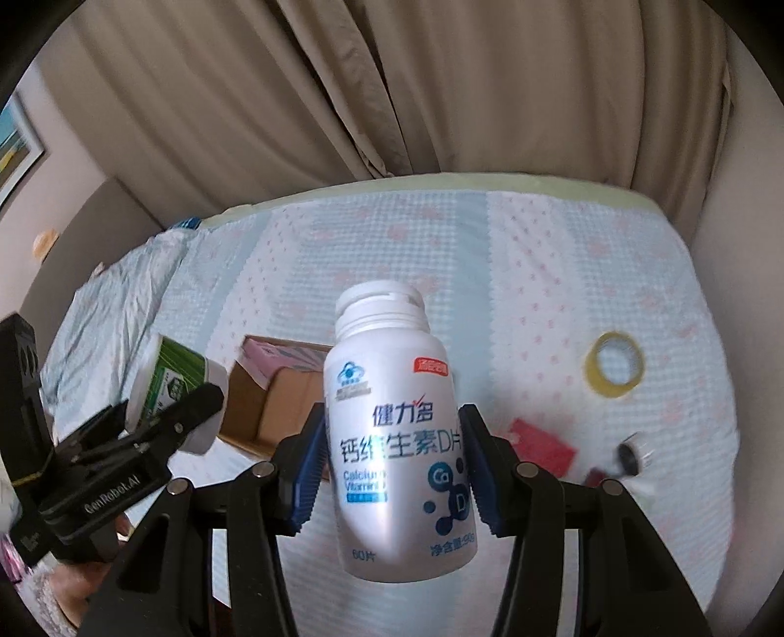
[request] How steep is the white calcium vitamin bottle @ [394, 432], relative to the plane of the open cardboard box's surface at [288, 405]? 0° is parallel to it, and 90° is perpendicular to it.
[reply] 3 deg
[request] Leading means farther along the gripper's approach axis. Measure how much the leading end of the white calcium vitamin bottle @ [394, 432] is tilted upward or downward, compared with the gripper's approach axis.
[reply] up by 46 deg
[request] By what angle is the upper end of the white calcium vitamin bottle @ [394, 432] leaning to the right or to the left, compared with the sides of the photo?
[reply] left by 7 deg
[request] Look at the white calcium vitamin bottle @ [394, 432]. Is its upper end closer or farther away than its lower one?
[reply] farther away
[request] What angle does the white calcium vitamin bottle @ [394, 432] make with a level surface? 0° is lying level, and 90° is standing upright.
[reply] 1 deg
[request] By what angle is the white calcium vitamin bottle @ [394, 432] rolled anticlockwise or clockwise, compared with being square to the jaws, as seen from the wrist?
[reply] anticlockwise by 10 deg
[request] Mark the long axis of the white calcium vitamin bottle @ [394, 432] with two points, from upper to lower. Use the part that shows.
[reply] [375, 280] and [414, 582]
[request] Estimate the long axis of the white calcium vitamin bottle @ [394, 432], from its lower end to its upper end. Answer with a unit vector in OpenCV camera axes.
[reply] x=-0.12, y=-0.84, z=0.53
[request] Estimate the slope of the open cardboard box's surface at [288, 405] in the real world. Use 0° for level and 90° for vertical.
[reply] 2 deg
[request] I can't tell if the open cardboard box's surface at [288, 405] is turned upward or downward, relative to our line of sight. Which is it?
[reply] up
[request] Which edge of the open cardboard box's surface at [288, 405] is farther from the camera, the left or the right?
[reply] left
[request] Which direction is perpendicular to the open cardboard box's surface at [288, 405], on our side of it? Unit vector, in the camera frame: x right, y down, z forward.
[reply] x=-0.22, y=-0.46, z=-0.86
